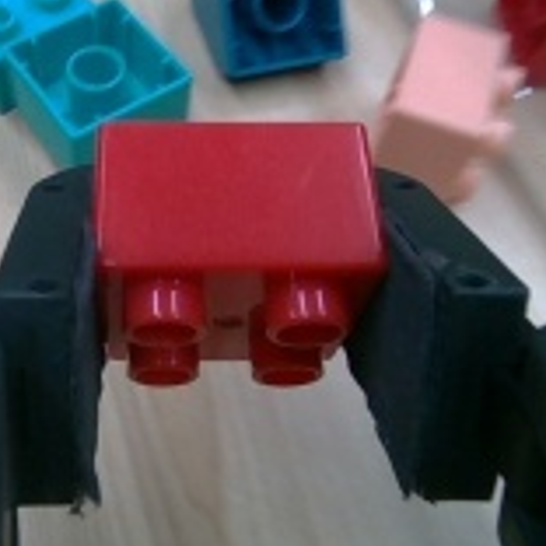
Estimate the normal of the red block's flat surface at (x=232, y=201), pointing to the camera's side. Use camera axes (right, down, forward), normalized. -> x=0.12, y=-0.42, z=-0.90
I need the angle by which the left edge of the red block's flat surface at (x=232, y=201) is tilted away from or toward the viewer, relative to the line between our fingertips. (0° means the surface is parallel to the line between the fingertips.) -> 1° away from the viewer
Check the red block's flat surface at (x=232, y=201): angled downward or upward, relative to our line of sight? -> upward
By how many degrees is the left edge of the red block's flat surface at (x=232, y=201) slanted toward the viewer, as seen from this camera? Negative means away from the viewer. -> 5
